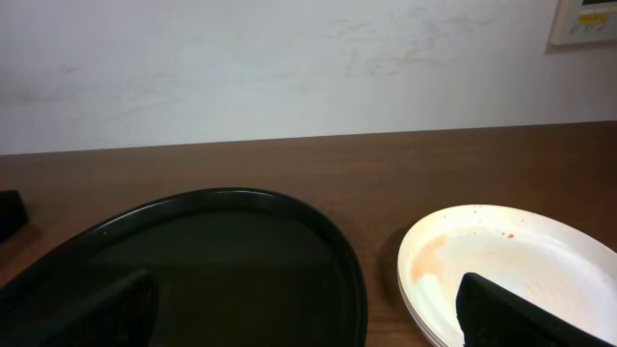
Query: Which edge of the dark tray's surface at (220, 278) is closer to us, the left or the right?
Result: right
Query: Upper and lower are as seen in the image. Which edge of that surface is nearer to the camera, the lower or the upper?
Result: lower
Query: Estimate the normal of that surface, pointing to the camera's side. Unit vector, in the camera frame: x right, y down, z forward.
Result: [-0.10, -0.86, -0.49]
